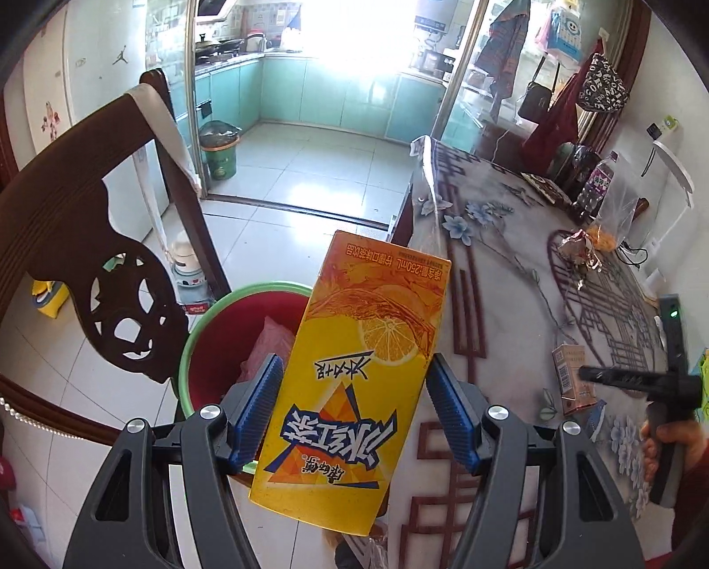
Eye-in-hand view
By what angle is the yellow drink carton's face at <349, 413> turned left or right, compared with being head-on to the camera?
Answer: 1° left
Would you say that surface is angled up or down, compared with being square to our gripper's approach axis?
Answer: Up
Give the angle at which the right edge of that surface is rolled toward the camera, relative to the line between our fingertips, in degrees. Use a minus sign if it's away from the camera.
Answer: 1
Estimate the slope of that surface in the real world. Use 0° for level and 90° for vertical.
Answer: 20°
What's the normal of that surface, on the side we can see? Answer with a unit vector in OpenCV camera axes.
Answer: (-0.01, -0.36, -0.93)
